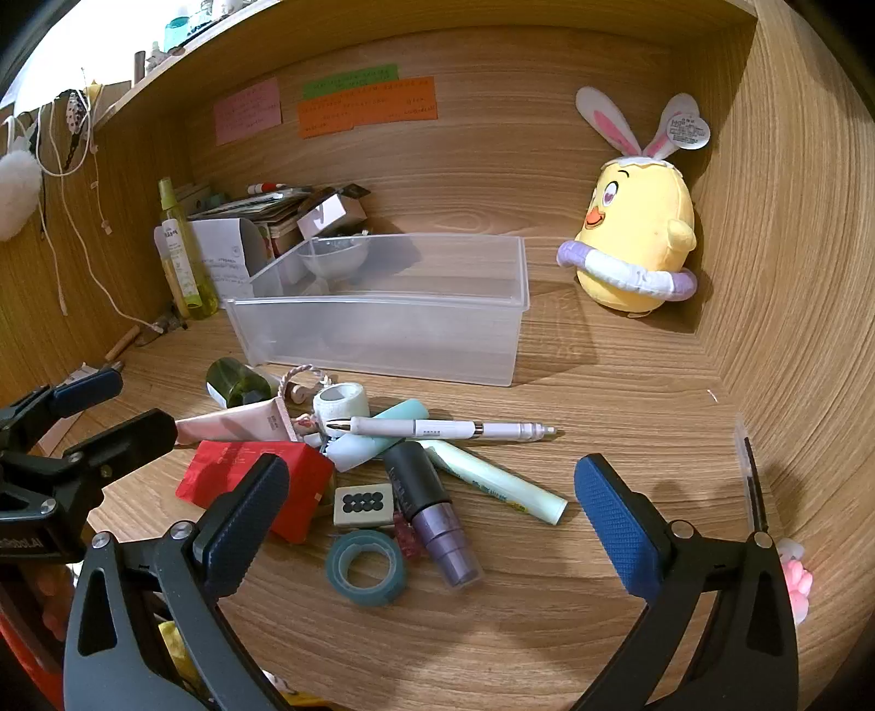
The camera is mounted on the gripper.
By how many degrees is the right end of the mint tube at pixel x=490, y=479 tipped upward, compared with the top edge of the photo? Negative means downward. -27
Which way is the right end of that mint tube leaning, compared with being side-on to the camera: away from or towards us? towards
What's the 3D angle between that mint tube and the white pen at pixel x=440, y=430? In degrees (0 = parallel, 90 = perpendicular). 39°
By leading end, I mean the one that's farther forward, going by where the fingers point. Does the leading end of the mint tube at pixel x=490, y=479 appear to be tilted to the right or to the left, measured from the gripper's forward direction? left
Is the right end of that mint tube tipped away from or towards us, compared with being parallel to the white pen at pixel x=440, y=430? towards
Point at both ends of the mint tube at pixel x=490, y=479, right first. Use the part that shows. x=563, y=515 and x=419, y=440
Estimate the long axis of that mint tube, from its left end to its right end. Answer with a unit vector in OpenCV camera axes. (0.81, 0.34, -0.47)
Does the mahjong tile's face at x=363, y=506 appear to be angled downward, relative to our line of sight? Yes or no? no
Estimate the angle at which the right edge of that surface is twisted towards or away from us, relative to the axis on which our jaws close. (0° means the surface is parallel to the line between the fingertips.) towards by 3°
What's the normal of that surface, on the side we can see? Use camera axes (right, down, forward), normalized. (-0.04, -0.80, -0.60)
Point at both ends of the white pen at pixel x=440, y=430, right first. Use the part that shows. x=555, y=431 and x=324, y=423
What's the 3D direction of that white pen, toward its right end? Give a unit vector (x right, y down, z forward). (0.99, 0.06, 0.10)
